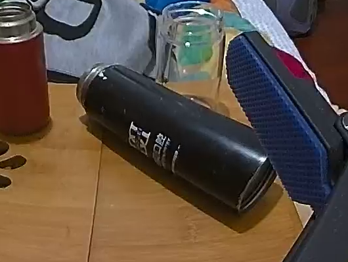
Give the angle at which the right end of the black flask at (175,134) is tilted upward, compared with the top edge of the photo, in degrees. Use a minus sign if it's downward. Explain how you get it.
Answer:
Ends: right (269,187); left (83,74)
Result: -31
